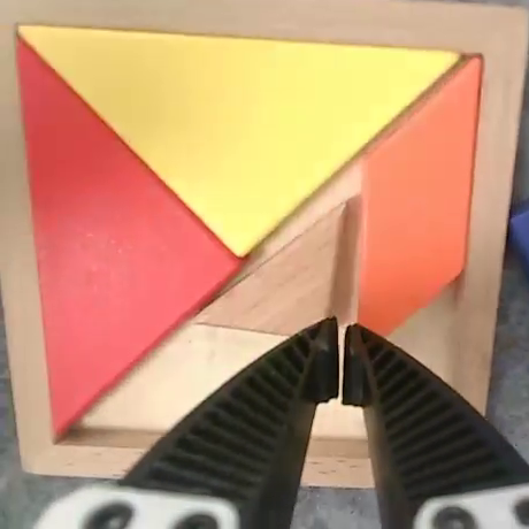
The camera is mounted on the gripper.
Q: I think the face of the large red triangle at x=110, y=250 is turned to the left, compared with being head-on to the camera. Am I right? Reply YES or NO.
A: YES
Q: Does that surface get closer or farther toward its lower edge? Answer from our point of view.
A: farther
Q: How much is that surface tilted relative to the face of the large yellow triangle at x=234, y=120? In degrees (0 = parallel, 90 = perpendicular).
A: 1 degree
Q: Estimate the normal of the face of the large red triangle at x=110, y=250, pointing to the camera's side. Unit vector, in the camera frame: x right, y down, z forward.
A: (-0.19, 0.26, -0.95)
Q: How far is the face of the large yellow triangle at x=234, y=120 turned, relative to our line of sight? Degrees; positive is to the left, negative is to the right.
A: 13
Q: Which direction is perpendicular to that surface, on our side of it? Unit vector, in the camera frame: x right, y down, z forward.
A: (-0.17, 0.25, -0.95)
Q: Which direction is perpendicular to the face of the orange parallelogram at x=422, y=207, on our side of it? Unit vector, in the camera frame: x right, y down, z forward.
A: (-0.17, 0.28, -0.94)
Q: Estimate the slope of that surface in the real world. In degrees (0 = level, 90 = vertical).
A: 1 degree
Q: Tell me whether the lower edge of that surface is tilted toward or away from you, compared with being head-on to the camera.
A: away
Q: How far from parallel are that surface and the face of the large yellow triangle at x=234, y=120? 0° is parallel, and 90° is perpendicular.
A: 2 degrees
